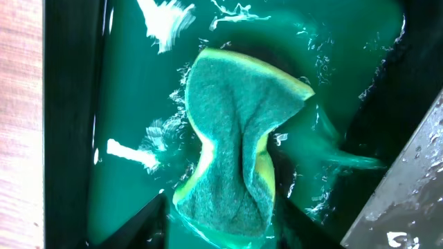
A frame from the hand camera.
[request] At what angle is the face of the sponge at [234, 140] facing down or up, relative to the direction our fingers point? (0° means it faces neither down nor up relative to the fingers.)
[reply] Up by 5 degrees.
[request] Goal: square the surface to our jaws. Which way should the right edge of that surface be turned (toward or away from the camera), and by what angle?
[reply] Turn it away from the camera by 3 degrees.
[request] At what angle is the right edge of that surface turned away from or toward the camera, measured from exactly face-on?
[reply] 0 degrees.
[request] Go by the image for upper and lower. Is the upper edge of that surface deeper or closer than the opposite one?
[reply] Closer.
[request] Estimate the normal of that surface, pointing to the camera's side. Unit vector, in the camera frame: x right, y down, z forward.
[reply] (-0.05, 0.36, -0.93)
